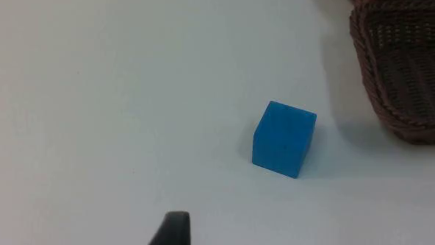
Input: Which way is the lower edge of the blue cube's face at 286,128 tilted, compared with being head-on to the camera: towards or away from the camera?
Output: towards the camera
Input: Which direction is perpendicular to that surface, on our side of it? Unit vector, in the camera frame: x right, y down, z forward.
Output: [-0.04, -0.62, -0.78]
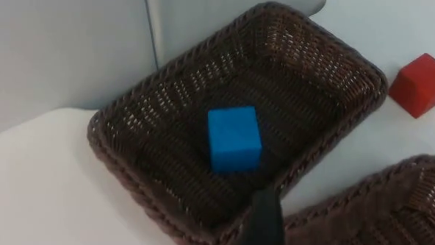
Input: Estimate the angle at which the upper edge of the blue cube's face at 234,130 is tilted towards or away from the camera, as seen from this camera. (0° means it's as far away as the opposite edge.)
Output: 29° away from the camera
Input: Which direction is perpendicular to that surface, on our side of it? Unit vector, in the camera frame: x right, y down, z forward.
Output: [0.02, -0.50, -0.86]
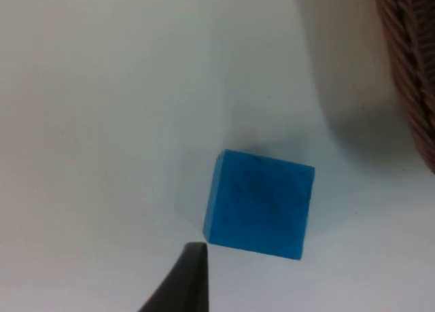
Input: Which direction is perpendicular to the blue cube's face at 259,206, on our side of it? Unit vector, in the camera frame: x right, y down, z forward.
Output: [0.08, -0.09, -0.99]
